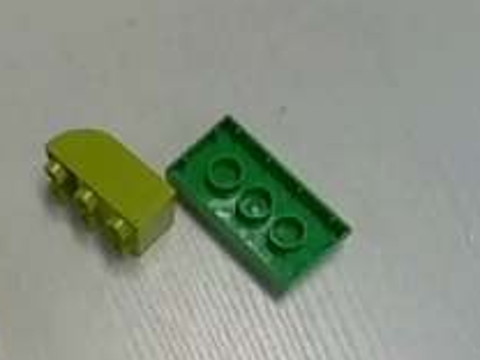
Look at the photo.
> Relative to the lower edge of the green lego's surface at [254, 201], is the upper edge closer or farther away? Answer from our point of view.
Farther away
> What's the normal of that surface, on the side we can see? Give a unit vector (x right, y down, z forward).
x=0.06, y=-0.41, z=-0.91
